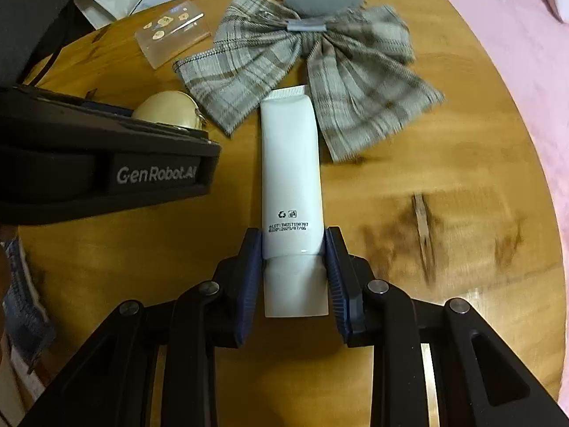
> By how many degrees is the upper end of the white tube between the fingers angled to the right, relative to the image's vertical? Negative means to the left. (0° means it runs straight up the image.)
-2
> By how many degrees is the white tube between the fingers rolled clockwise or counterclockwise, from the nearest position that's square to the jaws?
CCW by 3 degrees
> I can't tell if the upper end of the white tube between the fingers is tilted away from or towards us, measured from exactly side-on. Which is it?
away
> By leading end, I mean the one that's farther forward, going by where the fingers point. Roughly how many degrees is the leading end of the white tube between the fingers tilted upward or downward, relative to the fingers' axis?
up by 48 degrees
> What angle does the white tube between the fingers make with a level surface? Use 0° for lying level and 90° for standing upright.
0 degrees
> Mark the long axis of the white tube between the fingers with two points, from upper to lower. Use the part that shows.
<288, 86> and <298, 317>
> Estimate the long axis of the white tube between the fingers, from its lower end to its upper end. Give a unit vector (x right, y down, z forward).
[-0.03, -0.96, 0.29]
